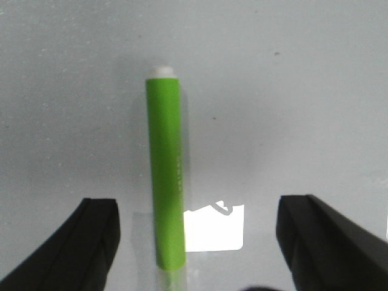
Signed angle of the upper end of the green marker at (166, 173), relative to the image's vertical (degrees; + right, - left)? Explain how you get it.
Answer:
Ends: upper (160, 66); lower (172, 290)
Result: -3
